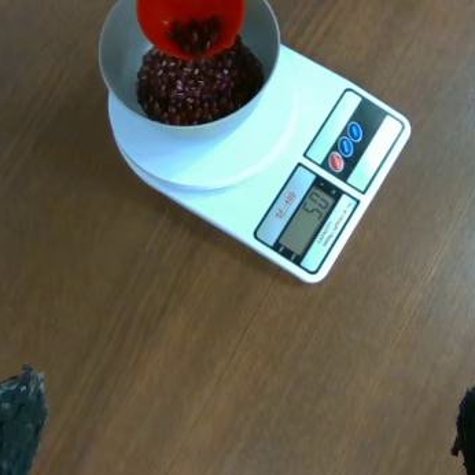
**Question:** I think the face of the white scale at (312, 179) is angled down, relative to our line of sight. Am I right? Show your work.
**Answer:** Normal (right, down, forward): [0.02, -0.15, -0.99]
Result: No

